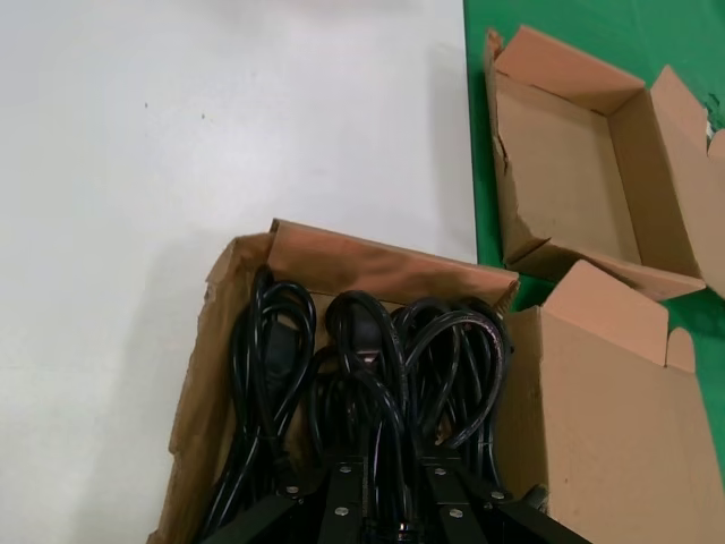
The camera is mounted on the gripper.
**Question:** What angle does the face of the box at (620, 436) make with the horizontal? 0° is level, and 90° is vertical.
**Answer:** 11 degrees

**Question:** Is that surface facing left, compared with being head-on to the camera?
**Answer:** no

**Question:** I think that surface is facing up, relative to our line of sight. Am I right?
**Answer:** yes

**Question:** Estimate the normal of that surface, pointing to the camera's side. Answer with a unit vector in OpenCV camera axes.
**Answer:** (0.52, -0.31, -0.80)

